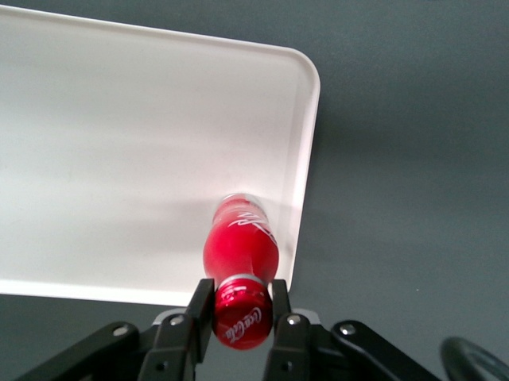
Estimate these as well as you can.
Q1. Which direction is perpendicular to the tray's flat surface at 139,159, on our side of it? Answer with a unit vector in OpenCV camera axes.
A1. x=0.08, y=0.18, z=-0.98

